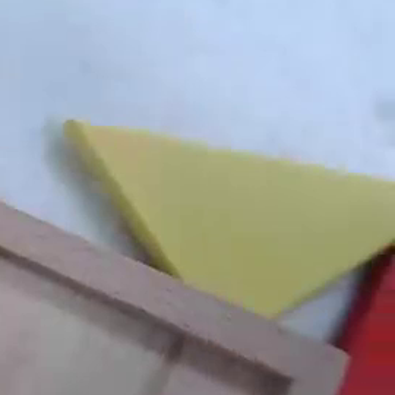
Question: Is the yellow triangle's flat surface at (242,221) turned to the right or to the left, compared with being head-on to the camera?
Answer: Right

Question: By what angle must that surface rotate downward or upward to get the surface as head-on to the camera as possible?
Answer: Turn it down by 17°

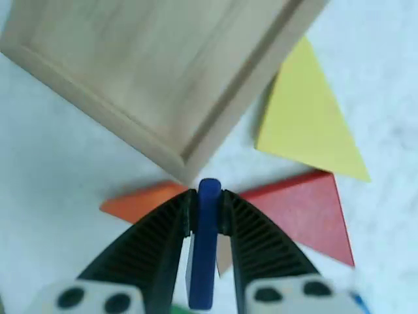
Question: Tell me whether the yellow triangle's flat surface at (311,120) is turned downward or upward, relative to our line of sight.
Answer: Down

